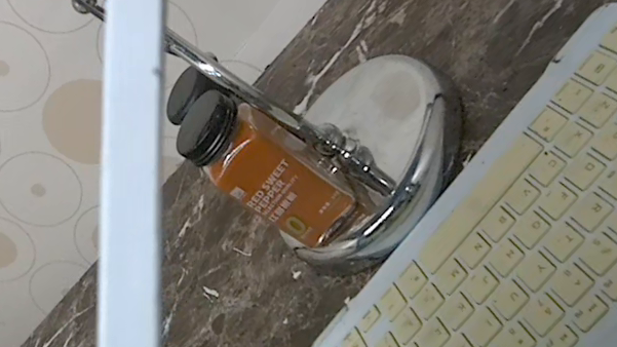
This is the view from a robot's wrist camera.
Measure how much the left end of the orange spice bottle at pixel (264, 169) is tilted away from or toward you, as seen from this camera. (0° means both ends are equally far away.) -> toward me by 26 degrees
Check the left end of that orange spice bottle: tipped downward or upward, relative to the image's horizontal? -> upward
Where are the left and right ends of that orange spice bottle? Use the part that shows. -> (188, 107) and (343, 234)
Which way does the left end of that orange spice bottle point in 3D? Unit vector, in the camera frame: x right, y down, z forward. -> [-0.69, -0.55, -0.48]
